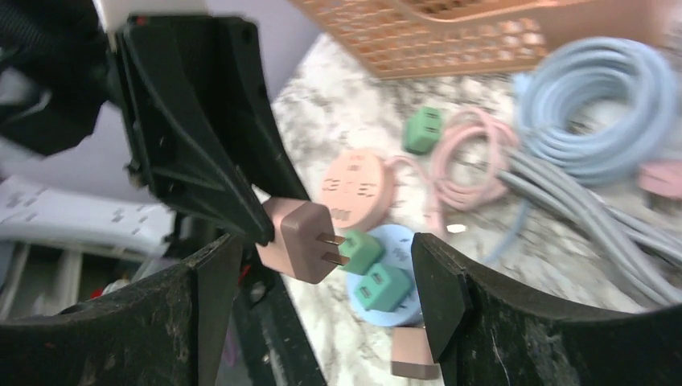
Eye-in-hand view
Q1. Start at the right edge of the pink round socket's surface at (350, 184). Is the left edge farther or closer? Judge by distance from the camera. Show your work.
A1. Normal (right, down, forward): (-0.67, -0.31, -0.67)
Result: Farther.

